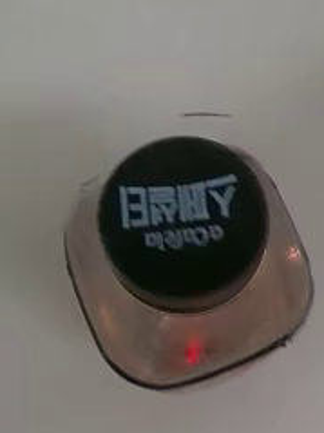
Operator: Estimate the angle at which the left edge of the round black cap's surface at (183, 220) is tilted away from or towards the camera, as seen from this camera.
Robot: 1° away.
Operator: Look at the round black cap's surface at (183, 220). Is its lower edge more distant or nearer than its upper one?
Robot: Nearer.
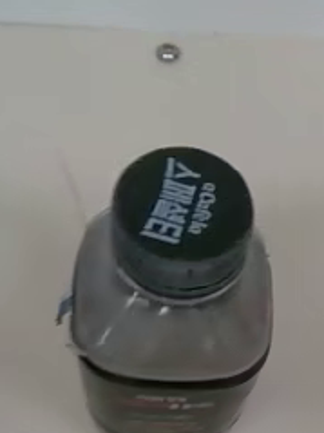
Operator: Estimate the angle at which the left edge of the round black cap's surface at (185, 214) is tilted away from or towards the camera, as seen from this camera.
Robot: 5° towards.
